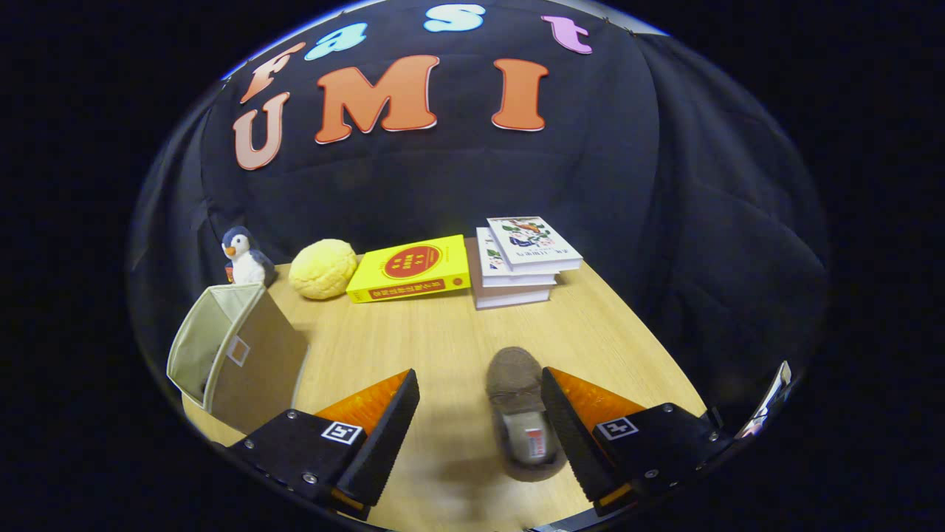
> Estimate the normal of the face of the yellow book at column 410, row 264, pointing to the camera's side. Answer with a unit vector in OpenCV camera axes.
x=-0.12, y=-0.80, z=-0.59
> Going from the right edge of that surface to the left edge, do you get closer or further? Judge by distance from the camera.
further
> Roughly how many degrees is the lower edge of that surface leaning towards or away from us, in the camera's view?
towards us by 56 degrees
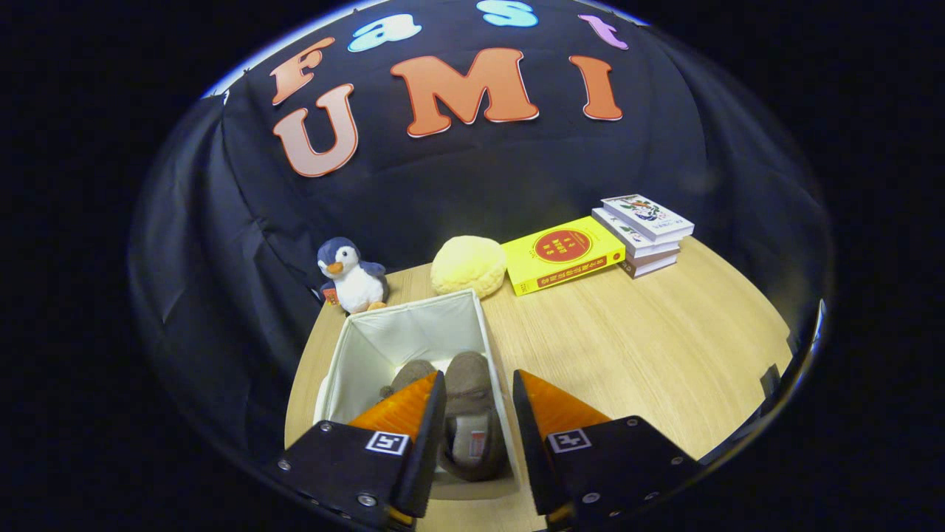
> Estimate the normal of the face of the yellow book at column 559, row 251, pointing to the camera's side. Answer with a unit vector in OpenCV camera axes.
x=-0.34, y=-0.73, z=-0.60
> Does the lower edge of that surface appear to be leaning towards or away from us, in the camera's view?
towards us
